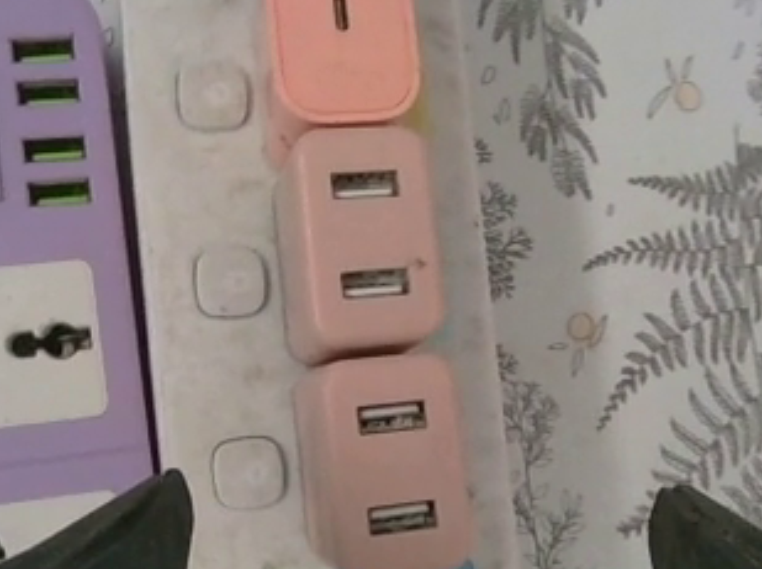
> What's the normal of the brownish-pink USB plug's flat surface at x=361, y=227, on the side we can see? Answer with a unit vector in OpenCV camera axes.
[0.14, -0.16, -0.98]
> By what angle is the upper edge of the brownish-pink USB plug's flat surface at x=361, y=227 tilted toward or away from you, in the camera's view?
13° away
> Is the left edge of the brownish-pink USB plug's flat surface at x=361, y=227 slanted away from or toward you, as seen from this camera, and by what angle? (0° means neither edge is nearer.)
7° toward
